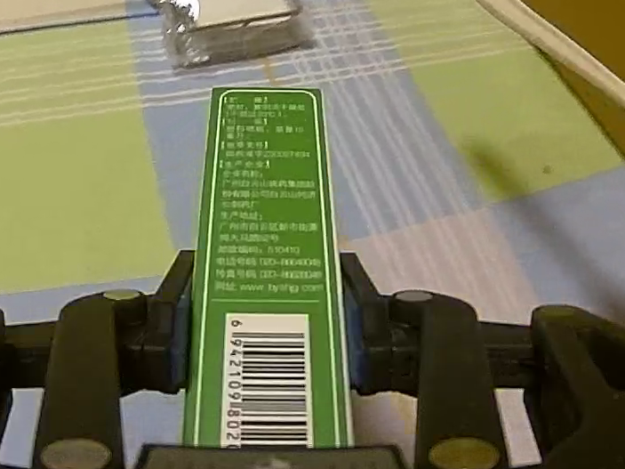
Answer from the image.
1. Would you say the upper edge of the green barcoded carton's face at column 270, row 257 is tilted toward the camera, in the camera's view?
No
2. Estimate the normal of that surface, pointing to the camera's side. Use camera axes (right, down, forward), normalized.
(0.03, -0.61, -0.79)
